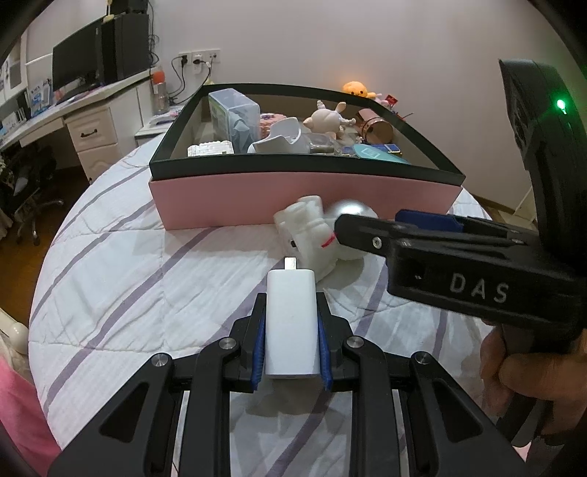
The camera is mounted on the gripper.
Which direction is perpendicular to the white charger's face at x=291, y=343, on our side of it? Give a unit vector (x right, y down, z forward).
(0.09, -0.53, -0.84)
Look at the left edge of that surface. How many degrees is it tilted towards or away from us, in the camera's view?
Towards us by 5 degrees.
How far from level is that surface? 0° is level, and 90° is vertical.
10 degrees.
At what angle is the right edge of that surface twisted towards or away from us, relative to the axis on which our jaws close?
Away from us by 3 degrees.
